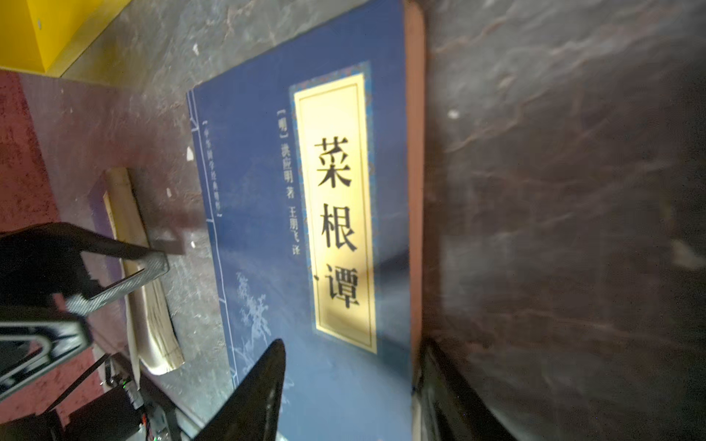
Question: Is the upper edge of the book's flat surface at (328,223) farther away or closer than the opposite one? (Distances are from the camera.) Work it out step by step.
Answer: Normal (right, down, forward): (-0.56, 0.21, -0.80)
Result: Closer

